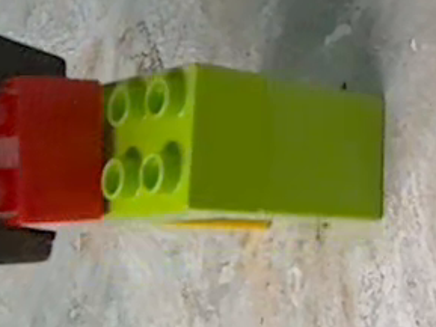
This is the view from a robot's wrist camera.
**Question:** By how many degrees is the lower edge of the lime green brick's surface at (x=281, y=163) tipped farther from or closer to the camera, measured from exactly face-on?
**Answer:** closer to the camera by 3 deg

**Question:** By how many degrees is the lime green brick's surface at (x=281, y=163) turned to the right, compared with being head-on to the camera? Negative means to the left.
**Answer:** 33

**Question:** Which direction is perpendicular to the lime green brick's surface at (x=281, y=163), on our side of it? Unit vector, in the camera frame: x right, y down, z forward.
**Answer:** x=0.50, y=-0.05, z=-0.86

